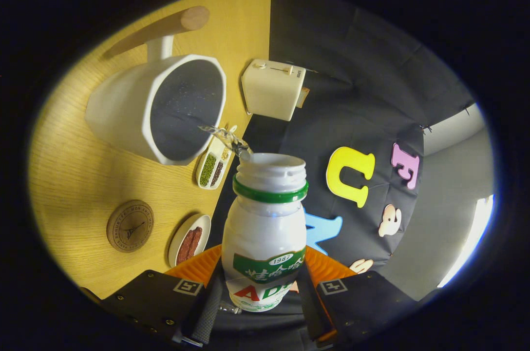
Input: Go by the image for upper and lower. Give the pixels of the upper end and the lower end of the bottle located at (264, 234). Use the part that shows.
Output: (272, 153) and (255, 311)
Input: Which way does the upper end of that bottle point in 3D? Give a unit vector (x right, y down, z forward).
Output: x=0.08, y=-1.00, z=-0.06
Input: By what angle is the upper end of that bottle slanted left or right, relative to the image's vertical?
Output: 6 degrees right
